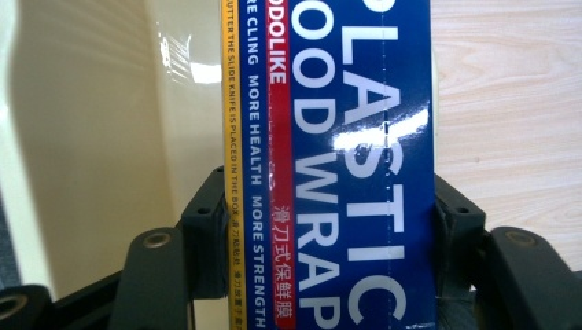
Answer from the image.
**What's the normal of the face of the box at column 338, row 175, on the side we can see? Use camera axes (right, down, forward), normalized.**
[0.02, 0.02, -1.00]

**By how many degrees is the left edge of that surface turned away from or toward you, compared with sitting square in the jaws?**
toward by 1°

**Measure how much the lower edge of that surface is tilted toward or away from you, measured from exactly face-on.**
away by 3°

